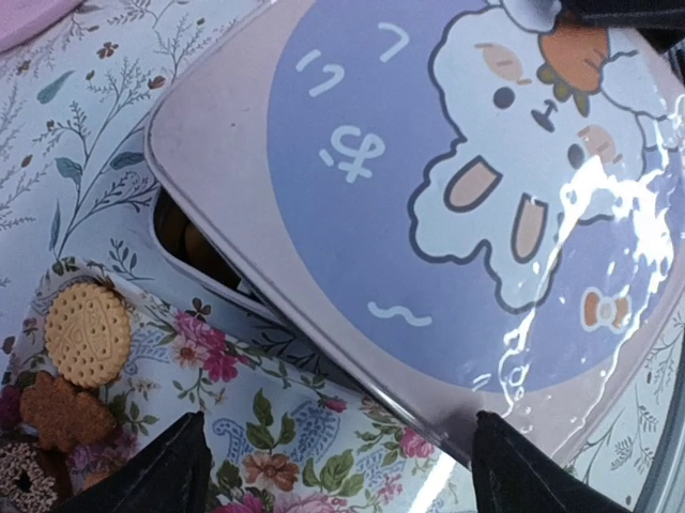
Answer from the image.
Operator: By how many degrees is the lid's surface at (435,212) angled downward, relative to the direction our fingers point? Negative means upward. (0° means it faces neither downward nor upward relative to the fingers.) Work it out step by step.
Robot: Normal (right, down, forward): [-0.02, -0.04, -1.00]
Fingers: [0.00, -0.44, 0.90]
Result: -28
